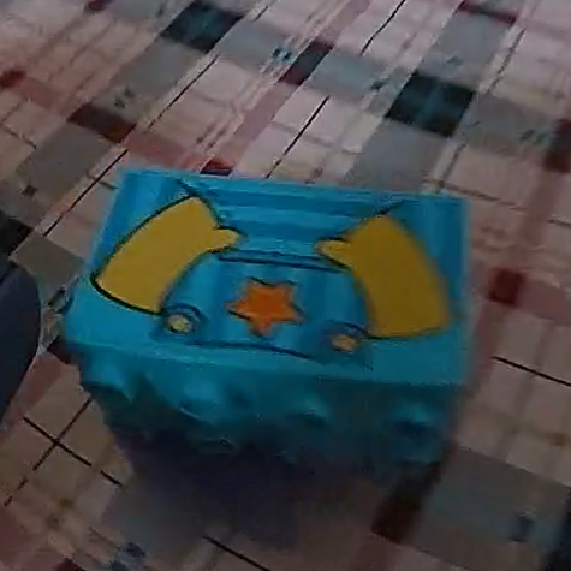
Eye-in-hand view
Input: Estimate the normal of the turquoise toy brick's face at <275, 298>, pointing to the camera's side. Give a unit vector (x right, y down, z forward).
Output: x=-0.04, y=-0.54, z=-0.84
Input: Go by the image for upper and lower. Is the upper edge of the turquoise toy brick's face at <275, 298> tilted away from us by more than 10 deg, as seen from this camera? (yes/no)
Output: yes
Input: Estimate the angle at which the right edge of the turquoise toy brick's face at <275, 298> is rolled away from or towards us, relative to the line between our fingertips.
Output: 1 deg towards
